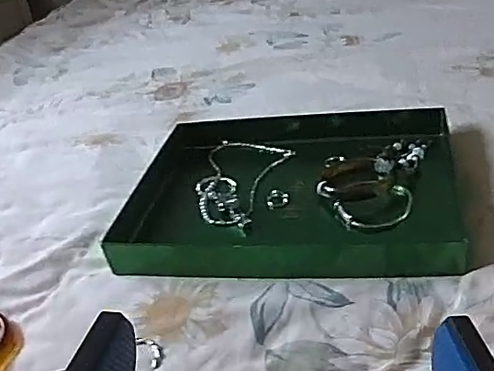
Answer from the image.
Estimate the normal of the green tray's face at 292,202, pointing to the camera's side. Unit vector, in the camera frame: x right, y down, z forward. x=-0.20, y=-0.82, z=-0.54
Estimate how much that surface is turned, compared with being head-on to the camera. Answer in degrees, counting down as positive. -54
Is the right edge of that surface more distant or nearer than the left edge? Nearer
